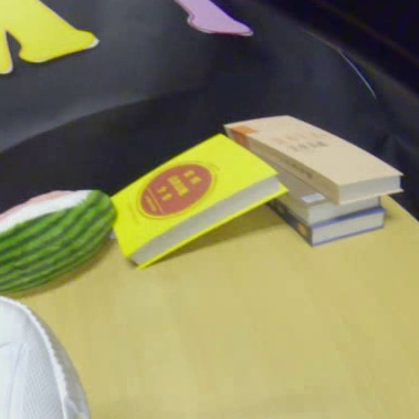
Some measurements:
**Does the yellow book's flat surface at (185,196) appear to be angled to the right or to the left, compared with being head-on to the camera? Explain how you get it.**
Normal (right, down, forward): [-0.46, -0.62, -0.64]
Result: To the left.

